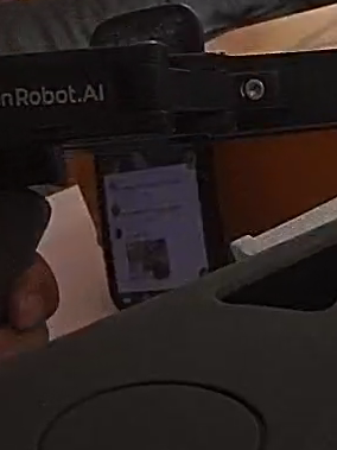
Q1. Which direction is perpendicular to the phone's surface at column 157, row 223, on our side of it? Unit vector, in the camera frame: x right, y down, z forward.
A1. [-0.50, 0.10, -0.86]

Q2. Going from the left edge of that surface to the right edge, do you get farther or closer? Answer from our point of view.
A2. closer

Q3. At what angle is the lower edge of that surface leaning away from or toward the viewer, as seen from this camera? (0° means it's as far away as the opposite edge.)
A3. away by 7°

